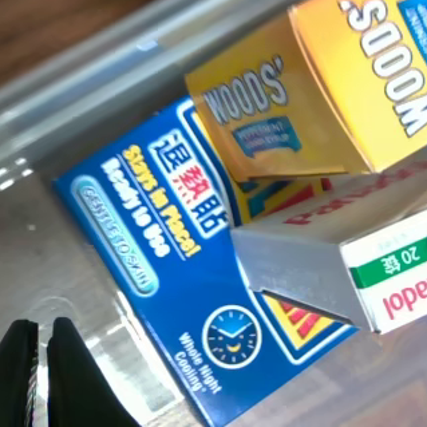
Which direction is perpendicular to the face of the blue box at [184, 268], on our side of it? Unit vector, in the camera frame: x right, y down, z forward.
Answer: (0.46, 0.01, -0.89)
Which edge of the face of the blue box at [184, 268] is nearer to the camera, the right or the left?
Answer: Left
